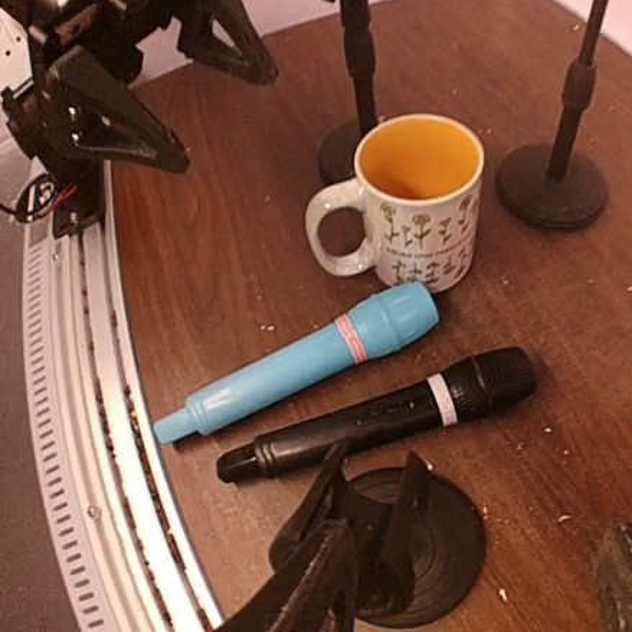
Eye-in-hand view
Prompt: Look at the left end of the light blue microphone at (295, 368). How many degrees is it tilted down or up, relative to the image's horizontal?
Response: down by 26°

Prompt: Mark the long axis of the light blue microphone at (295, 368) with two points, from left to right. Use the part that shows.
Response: (157, 437) and (433, 300)

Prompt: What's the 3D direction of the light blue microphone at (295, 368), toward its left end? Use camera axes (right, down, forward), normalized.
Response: [-0.90, 0.44, 0.06]

